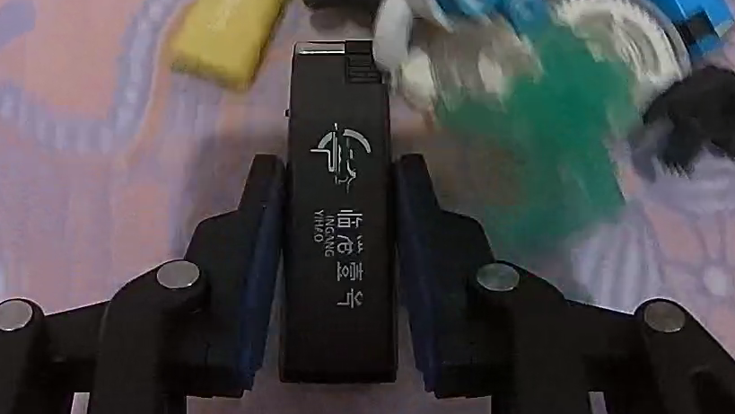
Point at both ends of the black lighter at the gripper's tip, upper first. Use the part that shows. (341,41) and (339,383)
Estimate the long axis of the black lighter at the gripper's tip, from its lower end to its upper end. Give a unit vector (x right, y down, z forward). x=-0.02, y=-0.97, z=0.24
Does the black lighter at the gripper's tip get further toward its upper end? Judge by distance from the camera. Yep.
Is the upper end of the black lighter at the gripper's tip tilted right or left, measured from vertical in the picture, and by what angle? 0°.
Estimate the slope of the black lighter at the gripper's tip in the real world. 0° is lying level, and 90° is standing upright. 1°.
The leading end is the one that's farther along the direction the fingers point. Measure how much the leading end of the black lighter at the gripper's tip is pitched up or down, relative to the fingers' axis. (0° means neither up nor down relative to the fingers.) 42° up.
